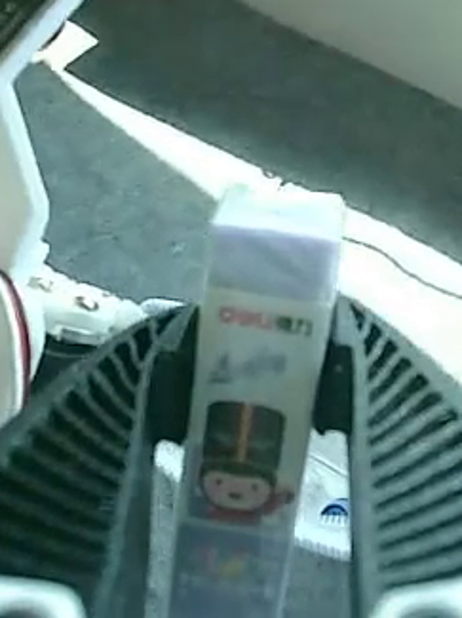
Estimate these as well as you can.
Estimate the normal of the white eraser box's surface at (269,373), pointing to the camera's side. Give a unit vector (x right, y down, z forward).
x=-0.13, y=0.40, z=-0.91
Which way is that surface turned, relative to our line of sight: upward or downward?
down
